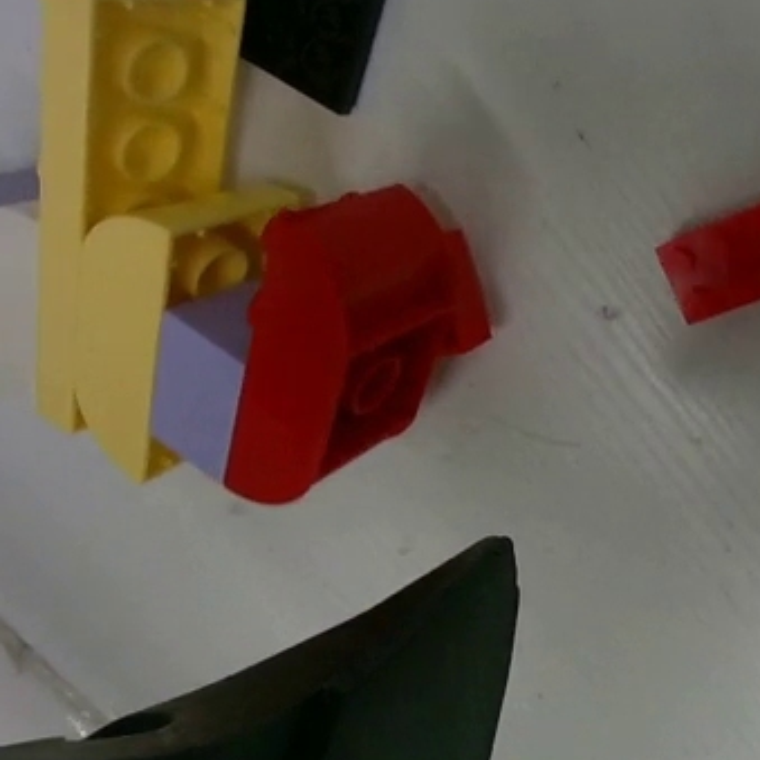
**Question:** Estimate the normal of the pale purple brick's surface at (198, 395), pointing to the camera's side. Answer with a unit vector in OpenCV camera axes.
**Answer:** [-0.63, 0.36, -0.69]

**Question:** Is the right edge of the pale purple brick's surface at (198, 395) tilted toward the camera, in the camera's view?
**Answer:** yes

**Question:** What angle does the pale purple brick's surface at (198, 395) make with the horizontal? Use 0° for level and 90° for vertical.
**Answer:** 6 degrees

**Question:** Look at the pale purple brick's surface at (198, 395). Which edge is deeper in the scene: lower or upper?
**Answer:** lower

